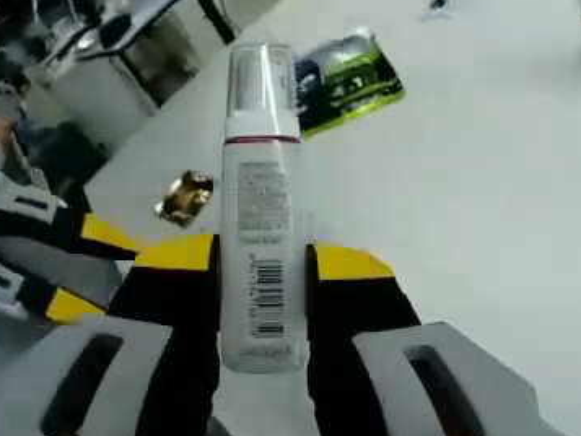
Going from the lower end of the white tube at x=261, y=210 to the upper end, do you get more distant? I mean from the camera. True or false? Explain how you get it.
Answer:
Ends: upper x=260, y=44; lower x=263, y=373
Axis, lower to upper (right, down, forward): [-0.03, -1.00, 0.09]
Result: True.
